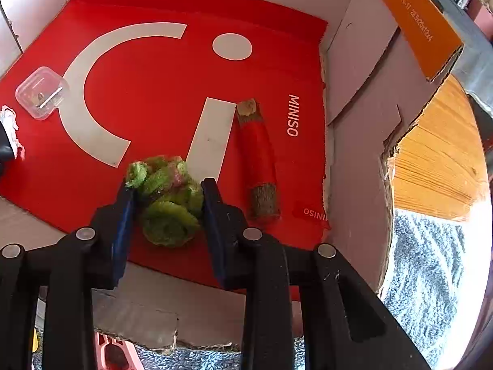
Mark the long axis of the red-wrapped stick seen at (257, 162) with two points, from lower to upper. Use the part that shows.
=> (266, 224) and (245, 99)
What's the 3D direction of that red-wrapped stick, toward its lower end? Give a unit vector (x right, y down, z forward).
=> (0.12, 0.91, -0.39)
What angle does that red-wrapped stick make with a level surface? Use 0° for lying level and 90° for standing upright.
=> 4°
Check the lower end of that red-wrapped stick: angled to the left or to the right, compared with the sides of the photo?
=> right
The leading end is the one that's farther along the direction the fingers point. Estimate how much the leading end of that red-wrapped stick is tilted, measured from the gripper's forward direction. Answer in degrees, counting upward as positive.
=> 37
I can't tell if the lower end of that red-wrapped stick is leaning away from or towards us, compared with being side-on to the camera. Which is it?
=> towards
